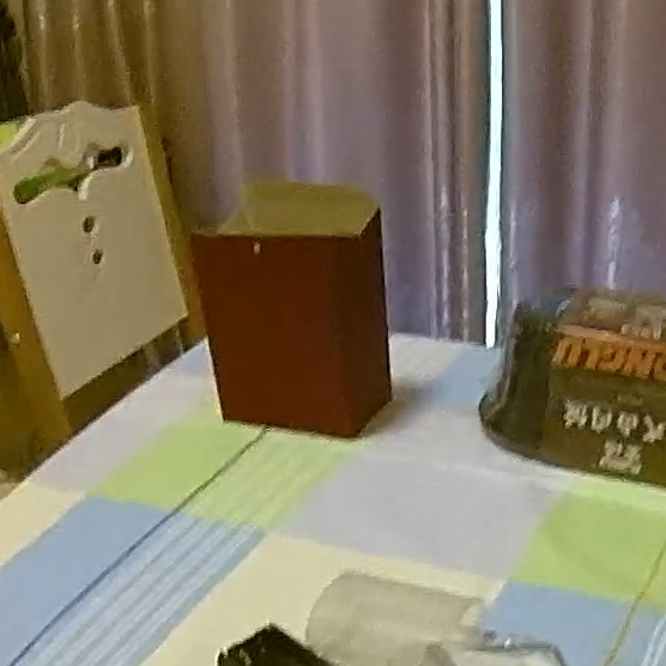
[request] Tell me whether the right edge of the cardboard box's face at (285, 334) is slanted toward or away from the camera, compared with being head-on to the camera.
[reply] toward
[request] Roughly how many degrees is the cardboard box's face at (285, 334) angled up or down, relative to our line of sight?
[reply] down by 28 deg
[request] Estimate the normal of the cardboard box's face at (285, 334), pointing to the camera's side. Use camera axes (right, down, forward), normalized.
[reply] (-0.42, 0.41, -0.81)
